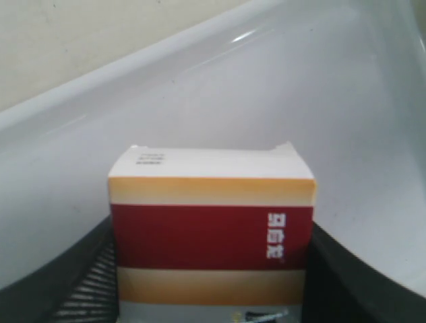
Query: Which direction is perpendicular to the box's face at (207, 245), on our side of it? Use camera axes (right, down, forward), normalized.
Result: [0.00, 0.29, -0.96]
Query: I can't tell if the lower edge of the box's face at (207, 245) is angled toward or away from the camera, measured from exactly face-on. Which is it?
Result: away from the camera
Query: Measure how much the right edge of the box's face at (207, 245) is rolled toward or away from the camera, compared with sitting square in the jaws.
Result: 0°
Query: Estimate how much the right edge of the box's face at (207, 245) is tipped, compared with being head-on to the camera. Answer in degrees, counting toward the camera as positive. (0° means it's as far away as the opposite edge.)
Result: 1
